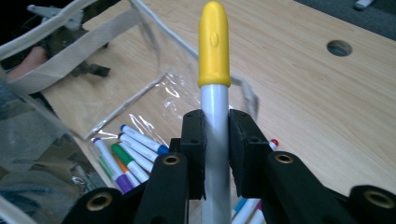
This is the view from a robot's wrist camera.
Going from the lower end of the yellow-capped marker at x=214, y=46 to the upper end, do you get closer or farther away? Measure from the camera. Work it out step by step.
Ends: upper x=212, y=0; lower x=215, y=87
Axis, lower to upper (right, down, forward): [-0.01, -0.98, 0.20]
Result: farther away
